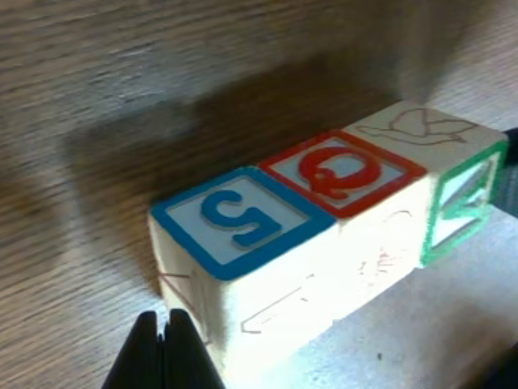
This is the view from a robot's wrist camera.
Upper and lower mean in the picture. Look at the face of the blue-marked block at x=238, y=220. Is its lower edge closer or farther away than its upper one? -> Closer
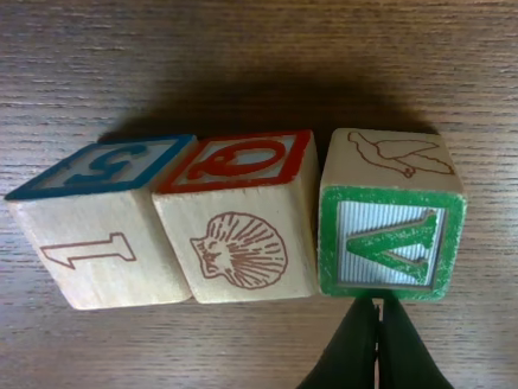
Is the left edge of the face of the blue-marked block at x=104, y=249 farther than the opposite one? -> Yes
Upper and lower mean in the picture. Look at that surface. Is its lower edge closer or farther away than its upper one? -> Farther away
